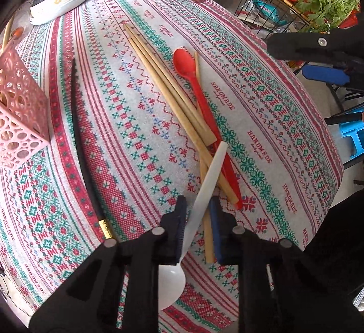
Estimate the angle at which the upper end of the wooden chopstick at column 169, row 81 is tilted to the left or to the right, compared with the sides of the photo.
36° to the left
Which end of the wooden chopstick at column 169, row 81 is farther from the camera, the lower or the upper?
the upper end
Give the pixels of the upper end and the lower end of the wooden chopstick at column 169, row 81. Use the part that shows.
column 124, row 24 and column 212, row 143
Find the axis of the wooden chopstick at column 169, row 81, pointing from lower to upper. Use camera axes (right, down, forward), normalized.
x=-0.53, y=-0.84, z=0.12
